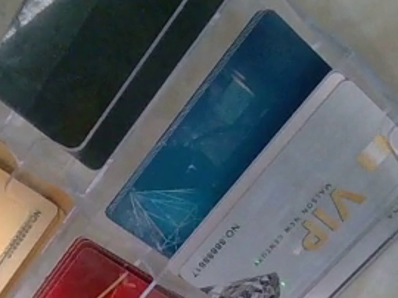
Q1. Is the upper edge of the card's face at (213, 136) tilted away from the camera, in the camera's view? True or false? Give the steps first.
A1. Normal (right, down, forward): (0.11, 0.24, -0.97)
Result: false

